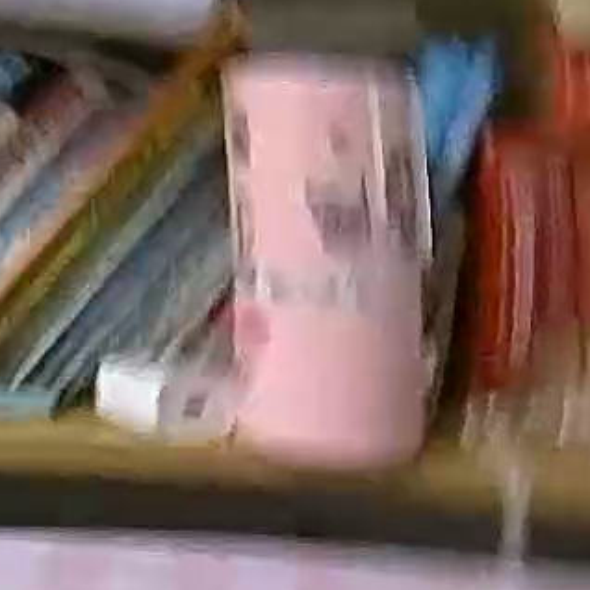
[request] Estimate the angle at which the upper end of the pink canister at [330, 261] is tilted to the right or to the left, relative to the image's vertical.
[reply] to the left by 3 degrees
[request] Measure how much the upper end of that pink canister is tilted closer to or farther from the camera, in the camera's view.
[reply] closer to the camera by 3 degrees
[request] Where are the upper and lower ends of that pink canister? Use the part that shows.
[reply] [312, 56] and [335, 468]
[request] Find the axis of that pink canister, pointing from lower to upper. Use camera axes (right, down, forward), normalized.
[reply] x=0.00, y=-1.00, z=-0.08
